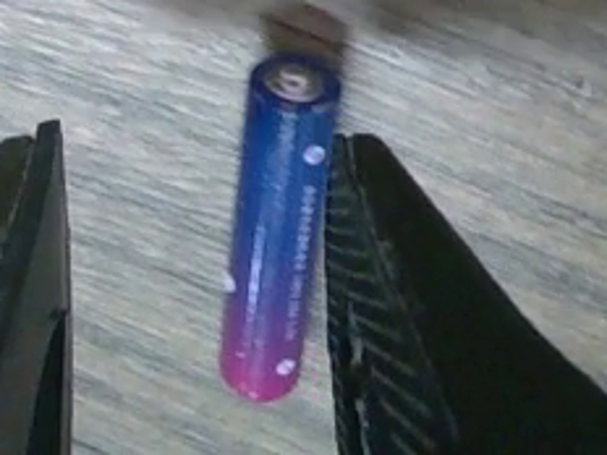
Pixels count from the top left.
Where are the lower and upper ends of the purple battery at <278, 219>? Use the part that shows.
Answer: <252, 400> and <301, 56>
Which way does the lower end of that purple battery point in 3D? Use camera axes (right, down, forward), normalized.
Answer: (-0.13, 0.77, 0.62)
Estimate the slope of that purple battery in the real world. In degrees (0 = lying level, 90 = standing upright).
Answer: 4 deg
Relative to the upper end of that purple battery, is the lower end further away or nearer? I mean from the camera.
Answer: Further away
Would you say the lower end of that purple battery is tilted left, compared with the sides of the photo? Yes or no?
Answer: Yes
